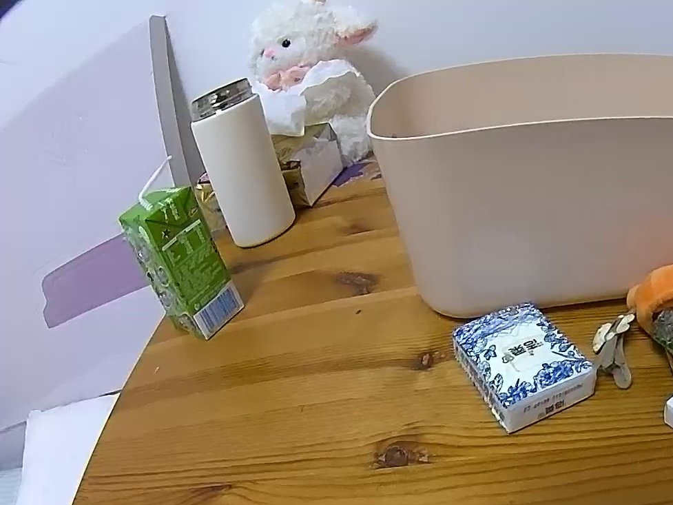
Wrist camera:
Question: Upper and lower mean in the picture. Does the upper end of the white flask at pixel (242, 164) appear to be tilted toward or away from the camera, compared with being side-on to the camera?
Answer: Toward

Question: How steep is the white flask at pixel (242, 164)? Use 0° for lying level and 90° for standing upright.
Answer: 87 degrees

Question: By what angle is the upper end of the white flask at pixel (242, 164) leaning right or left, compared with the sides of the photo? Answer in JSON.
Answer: {"direction": "left", "degrees": 16}

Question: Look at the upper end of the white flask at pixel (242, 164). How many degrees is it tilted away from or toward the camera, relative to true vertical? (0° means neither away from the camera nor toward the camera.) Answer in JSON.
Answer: {"direction": "toward", "degrees": 1}

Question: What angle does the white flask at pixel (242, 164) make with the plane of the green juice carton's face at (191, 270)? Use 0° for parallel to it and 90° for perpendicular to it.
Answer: 3 degrees

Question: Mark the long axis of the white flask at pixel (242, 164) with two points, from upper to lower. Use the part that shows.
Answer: (222, 86) and (266, 243)

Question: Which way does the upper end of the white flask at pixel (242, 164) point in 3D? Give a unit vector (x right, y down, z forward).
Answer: x=-0.26, y=-0.86, z=-0.45

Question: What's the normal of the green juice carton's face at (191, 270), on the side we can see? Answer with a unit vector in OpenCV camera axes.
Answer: x=0.65, y=0.12, z=-0.75

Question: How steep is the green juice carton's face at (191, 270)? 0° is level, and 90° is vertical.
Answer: 89 degrees

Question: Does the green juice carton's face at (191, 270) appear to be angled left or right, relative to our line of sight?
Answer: Right

